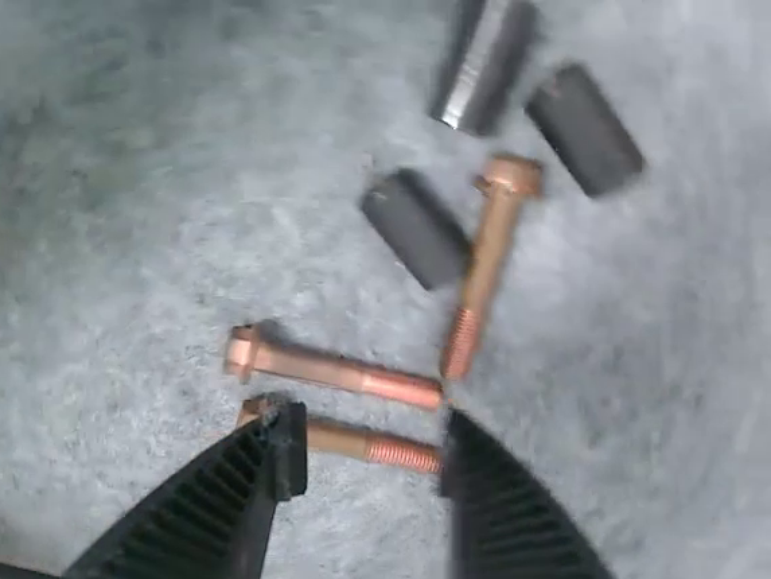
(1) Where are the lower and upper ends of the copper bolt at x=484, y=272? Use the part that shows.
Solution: x=455, y=381 and x=515, y=156
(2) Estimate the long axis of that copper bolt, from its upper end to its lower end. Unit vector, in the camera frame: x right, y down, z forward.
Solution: x=-0.16, y=0.88, z=0.44
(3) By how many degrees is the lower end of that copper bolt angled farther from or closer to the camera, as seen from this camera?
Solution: 24° farther from the camera.
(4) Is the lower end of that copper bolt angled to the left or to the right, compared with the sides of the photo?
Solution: To the left.
